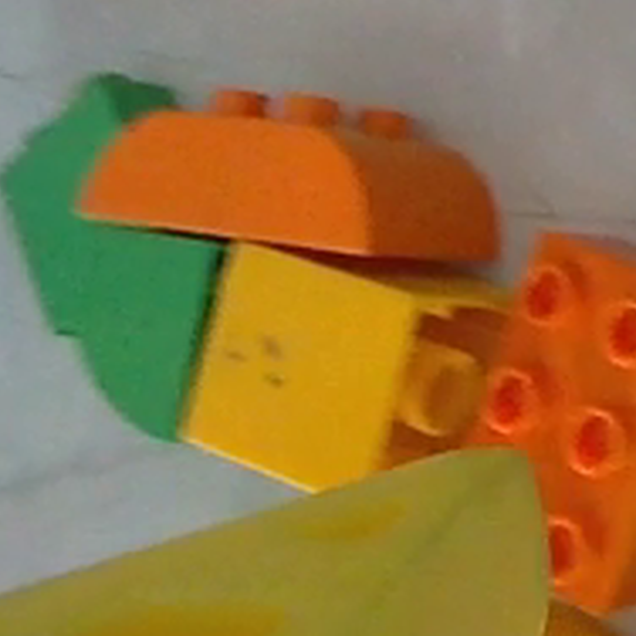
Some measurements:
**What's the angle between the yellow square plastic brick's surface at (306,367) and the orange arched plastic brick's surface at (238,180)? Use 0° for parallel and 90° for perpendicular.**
1 degree

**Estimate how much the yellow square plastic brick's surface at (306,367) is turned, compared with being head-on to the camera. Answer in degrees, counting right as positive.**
-46

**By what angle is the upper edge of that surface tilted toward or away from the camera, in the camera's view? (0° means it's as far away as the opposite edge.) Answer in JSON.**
{"direction": "away", "degrees": 1}

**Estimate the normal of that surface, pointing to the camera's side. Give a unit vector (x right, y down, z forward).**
x=-0.72, y=-0.04, z=-0.70

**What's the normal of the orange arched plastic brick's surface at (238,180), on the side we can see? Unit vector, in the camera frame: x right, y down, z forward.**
x=-0.71, y=-0.02, z=-0.71

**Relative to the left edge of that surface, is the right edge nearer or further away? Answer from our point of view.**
nearer

